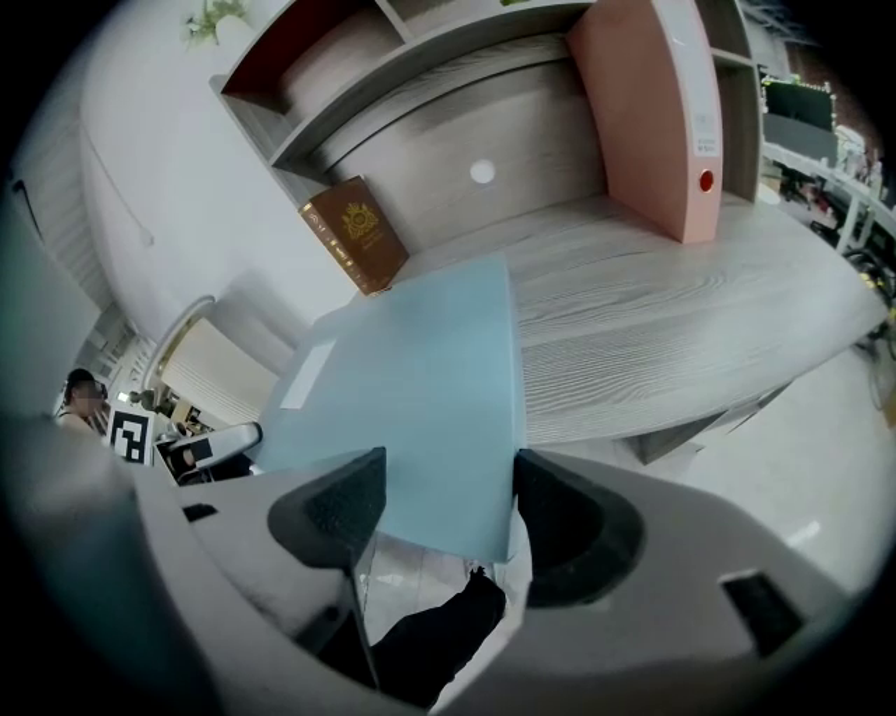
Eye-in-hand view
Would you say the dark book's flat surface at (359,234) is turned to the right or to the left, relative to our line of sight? right
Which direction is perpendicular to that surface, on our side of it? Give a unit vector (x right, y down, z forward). x=0.86, y=-0.01, z=-0.51
